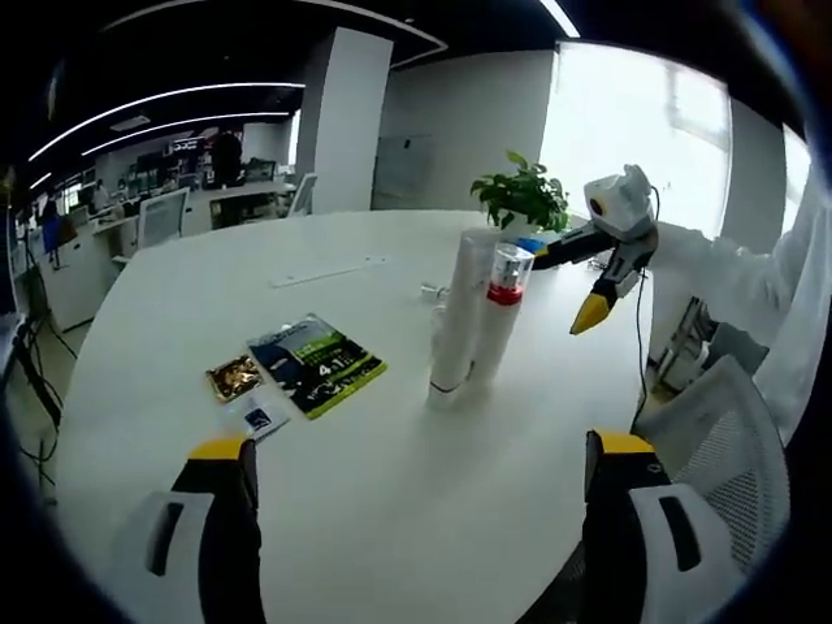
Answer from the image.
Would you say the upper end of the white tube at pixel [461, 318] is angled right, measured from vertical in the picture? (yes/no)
yes
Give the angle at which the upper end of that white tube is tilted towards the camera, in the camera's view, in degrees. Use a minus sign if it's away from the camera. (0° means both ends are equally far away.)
33
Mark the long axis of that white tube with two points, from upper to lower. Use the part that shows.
[480, 226] and [439, 409]
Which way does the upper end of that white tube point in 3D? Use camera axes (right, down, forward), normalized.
[0.11, -0.86, -0.50]
